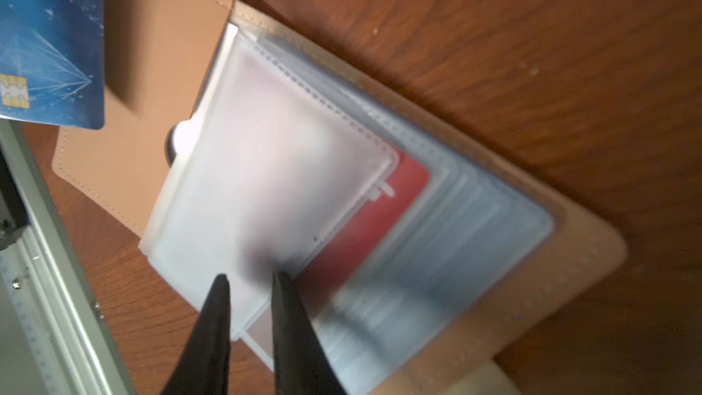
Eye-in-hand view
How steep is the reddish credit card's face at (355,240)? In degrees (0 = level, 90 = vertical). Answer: 3°
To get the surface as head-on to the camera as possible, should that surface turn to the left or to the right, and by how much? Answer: turn it right by 14°
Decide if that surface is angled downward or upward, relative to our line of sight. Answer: down
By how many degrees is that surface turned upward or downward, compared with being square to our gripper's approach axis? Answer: up by 12°
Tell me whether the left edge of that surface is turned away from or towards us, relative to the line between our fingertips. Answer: away
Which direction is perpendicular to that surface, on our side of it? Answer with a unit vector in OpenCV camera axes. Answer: (-0.21, 0.42, -0.88)
